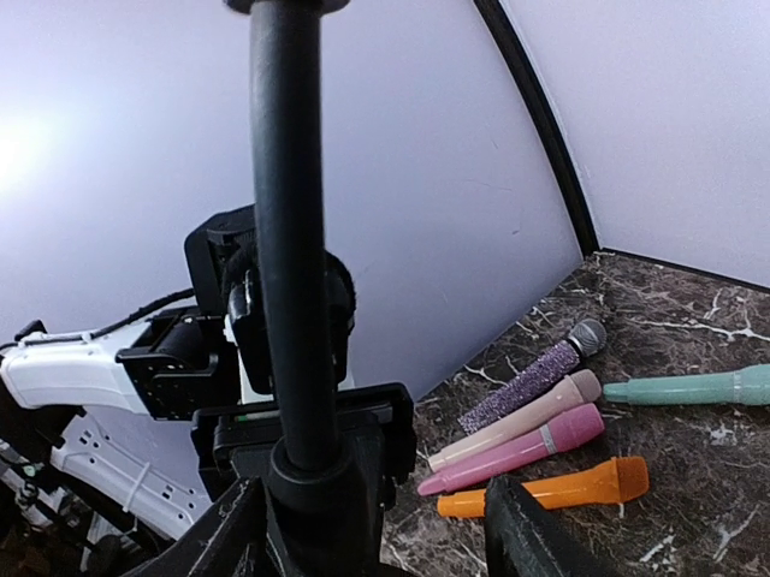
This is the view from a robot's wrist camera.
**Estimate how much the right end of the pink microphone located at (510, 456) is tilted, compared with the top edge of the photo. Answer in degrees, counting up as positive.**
21

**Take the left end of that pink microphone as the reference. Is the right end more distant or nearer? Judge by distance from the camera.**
nearer

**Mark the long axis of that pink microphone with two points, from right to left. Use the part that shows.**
(601, 417) and (417, 488)

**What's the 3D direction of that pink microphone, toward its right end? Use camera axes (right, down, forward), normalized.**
[0.86, -0.44, -0.27]

